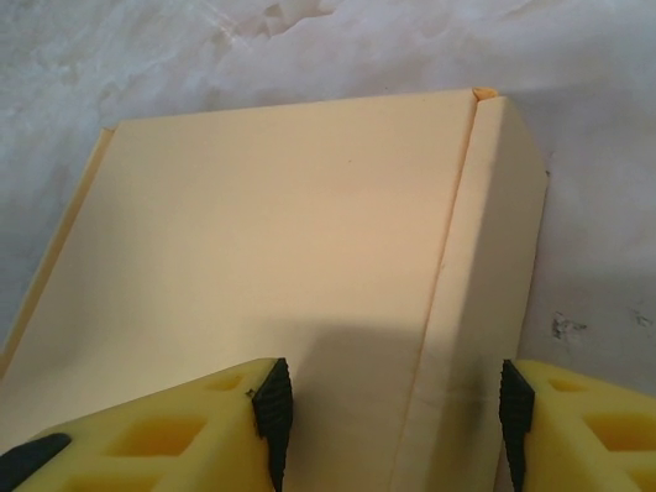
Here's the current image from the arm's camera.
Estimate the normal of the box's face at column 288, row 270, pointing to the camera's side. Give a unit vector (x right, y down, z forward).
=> x=-0.58, y=-0.28, z=-0.77
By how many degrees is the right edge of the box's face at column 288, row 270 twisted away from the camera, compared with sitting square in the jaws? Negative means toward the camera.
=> -28
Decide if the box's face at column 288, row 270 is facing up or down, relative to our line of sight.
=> Up
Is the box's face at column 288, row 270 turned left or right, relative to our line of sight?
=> Left
